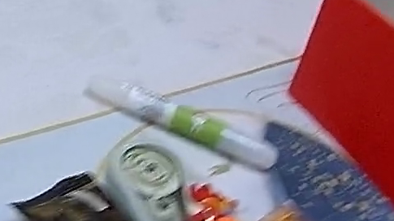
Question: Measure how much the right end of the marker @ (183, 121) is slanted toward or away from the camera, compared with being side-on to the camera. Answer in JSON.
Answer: {"direction": "toward", "degrees": 4}

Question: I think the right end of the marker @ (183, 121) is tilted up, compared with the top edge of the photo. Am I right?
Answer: no

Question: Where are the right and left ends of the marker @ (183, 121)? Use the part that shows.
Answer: (275, 162) and (89, 81)

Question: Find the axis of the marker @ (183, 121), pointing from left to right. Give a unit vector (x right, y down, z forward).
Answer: (0.92, 0.38, -0.06)

